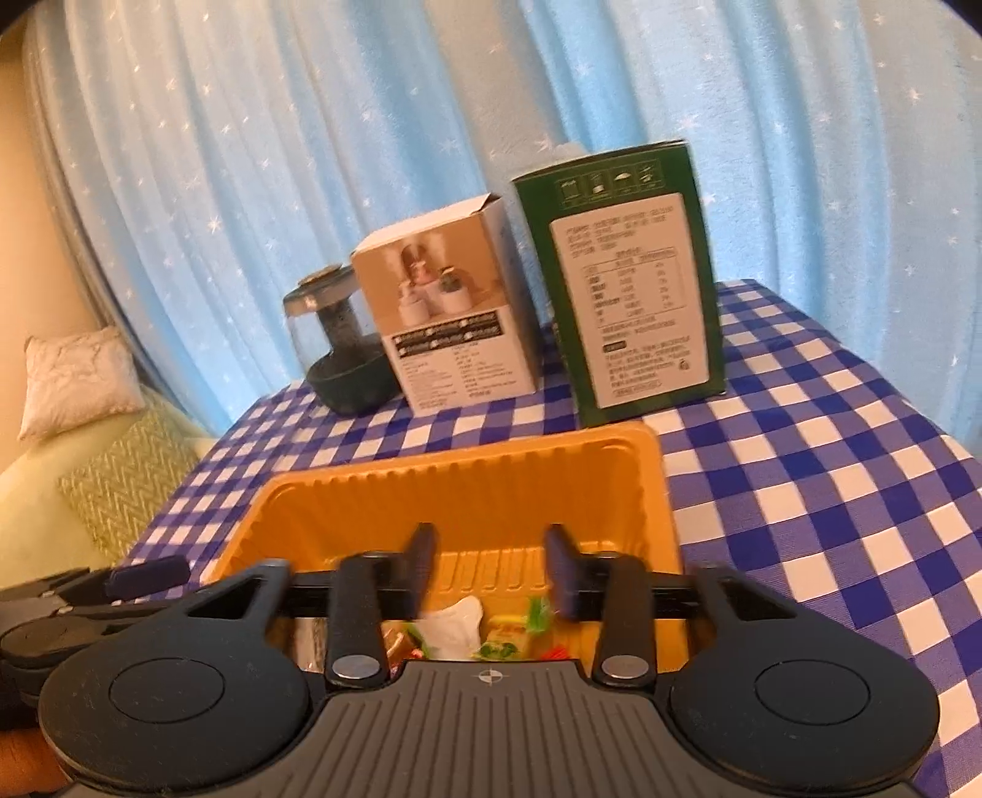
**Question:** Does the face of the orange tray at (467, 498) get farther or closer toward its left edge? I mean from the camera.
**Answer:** Farther

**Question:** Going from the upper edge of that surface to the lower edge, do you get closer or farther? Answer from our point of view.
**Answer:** Farther

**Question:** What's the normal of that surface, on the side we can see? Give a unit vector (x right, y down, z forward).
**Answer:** [-0.22, 0.35, -0.91]

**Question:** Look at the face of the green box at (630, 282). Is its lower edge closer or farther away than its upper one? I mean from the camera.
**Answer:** Farther away

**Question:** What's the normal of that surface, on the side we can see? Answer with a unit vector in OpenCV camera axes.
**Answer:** [-0.04, 0.49, -0.87]

